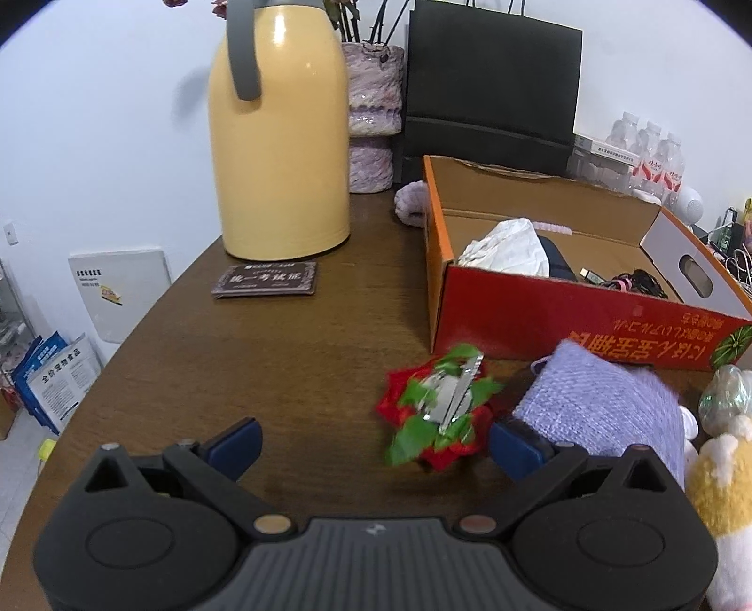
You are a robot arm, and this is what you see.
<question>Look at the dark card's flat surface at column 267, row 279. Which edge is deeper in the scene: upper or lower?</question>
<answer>Upper.</answer>
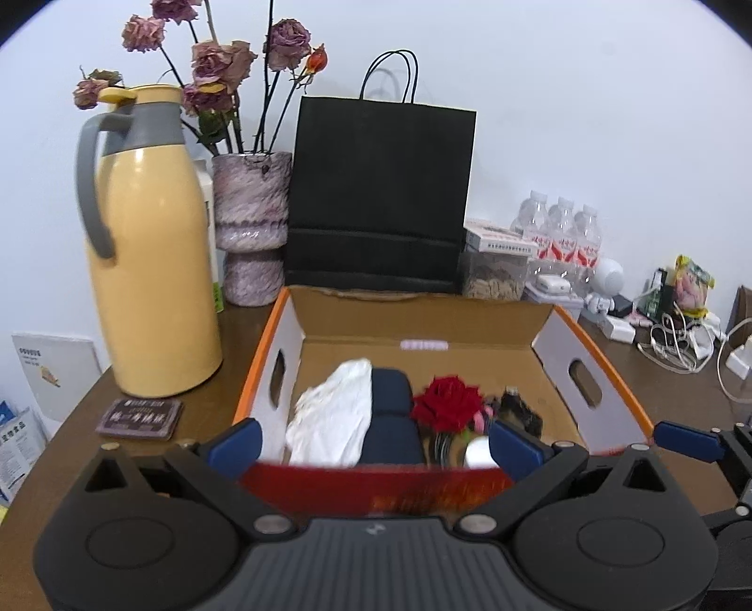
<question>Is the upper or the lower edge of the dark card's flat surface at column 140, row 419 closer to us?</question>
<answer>Lower.</answer>
